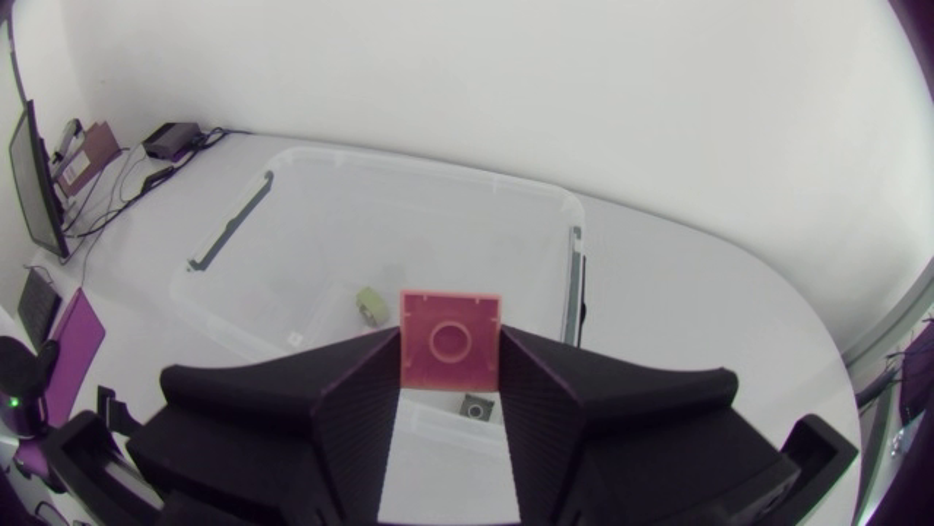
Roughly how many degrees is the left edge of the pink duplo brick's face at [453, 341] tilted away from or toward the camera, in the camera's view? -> 0°
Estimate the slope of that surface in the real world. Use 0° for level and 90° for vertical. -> 38°
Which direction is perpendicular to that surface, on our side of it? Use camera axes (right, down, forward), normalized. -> (0.04, -0.01, -1.00)
